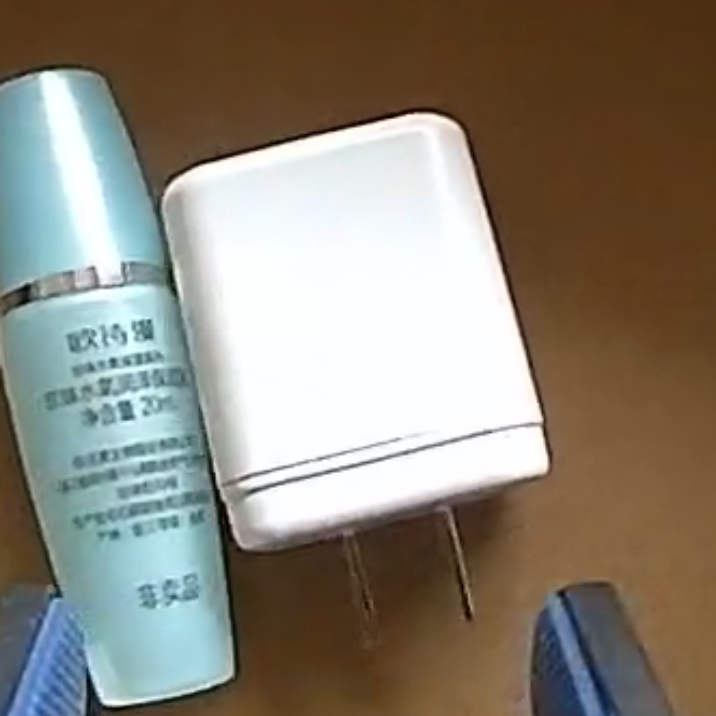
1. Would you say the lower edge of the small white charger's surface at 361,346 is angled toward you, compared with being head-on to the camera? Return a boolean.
True
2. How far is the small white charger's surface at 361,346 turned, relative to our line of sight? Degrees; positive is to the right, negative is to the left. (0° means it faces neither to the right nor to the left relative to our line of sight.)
3
